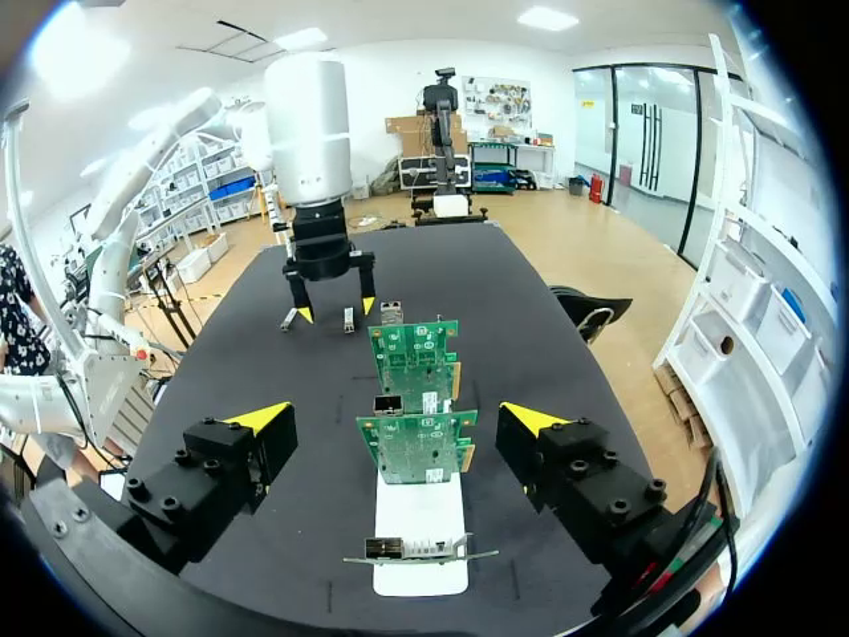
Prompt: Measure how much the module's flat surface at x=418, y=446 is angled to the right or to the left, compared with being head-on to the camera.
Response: right by 5 degrees

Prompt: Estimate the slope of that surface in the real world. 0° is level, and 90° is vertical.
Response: 89 degrees

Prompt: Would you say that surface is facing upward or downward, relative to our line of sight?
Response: down

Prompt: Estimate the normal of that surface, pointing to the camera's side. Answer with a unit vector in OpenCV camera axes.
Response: x=0.06, y=0.62, z=-0.78

